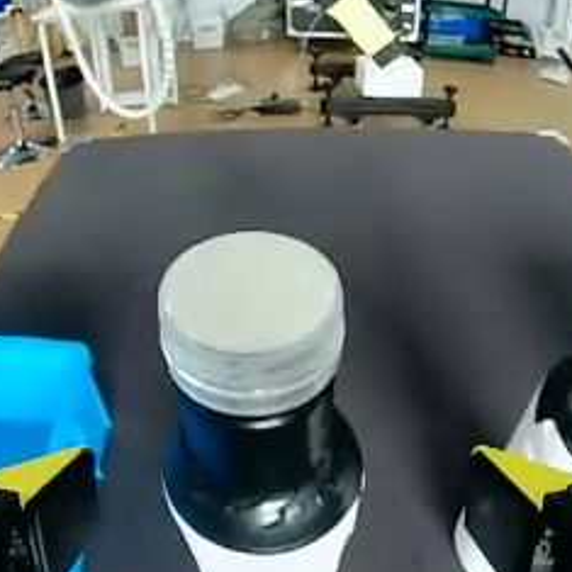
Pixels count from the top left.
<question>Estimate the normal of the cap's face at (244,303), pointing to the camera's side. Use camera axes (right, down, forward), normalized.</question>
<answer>[-0.02, -0.68, -0.73]</answer>
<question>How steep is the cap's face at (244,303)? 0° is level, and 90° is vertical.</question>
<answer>6 deg</answer>
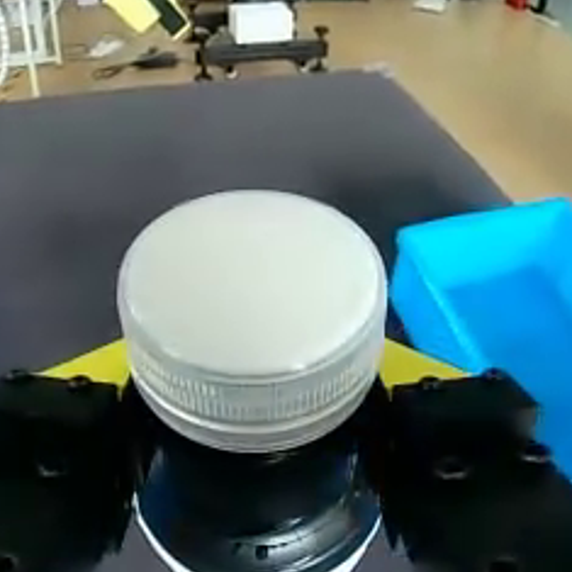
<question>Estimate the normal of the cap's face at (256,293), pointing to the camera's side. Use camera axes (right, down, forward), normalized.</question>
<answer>[0.04, -0.58, -0.82]</answer>
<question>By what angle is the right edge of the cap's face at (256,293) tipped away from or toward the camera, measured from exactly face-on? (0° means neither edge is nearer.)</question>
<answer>0 deg</answer>
